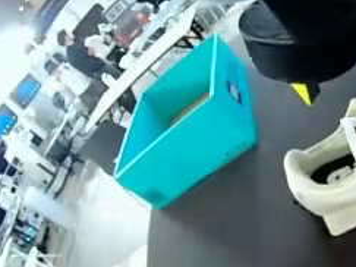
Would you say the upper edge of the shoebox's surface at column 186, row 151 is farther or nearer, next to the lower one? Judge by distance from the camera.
Nearer.
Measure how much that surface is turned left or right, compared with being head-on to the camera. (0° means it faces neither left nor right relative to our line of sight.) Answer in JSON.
{"direction": "left", "degrees": 2}
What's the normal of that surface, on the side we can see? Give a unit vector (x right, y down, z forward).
x=-0.06, y=0.60, z=-0.80
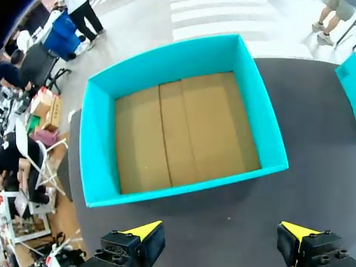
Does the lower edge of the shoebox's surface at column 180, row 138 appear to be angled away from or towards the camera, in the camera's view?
Towards.
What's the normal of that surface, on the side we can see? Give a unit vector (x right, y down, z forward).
x=-0.23, y=-0.27, z=-0.93
